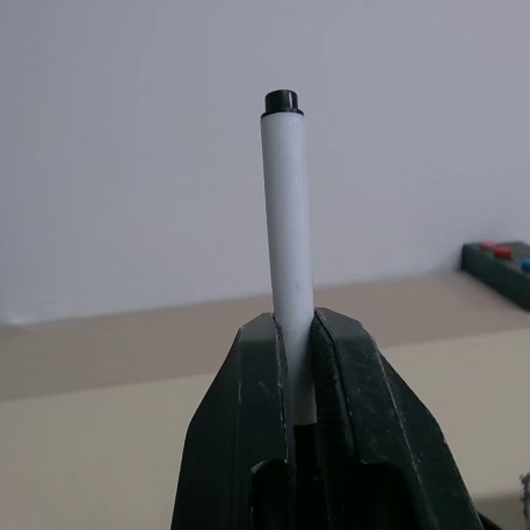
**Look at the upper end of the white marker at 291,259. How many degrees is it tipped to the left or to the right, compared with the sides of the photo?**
left by 4°

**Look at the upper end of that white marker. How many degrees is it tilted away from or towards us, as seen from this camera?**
away by 6°

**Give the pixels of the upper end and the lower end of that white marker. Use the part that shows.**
278,90 and 303,425

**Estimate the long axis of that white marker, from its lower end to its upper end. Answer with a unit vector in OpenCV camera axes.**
[-0.07, -0.99, 0.08]

